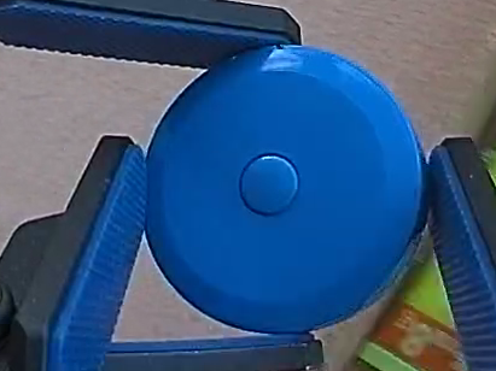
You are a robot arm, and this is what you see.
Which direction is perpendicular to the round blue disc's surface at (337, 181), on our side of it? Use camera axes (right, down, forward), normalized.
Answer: (-0.29, -0.08, -0.95)
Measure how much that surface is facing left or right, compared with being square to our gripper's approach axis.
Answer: Left by 18 degrees
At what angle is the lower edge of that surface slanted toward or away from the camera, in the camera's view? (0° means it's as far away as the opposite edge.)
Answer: Toward by 5 degrees
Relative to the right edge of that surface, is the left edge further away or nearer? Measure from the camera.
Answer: Further away
